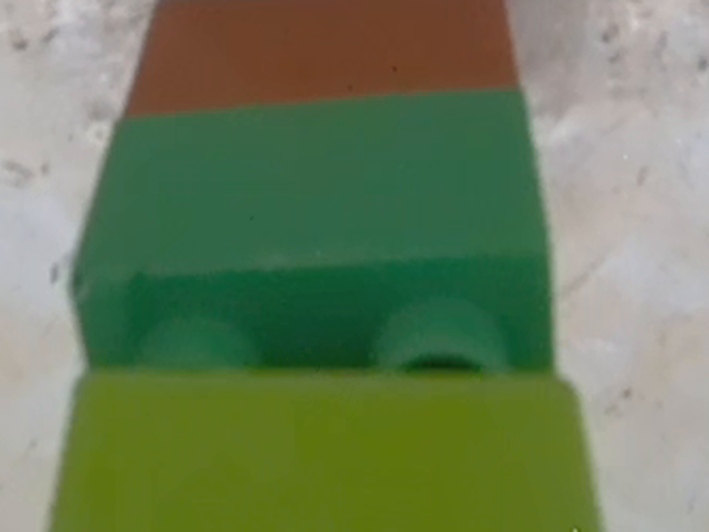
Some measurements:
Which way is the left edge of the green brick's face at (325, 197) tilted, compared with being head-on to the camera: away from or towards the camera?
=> Away
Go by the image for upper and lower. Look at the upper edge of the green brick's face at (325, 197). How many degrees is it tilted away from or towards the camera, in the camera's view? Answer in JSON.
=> {"direction": "away", "degrees": 57}
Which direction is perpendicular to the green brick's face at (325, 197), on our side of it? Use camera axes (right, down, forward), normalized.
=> (-0.07, -0.81, -0.58)
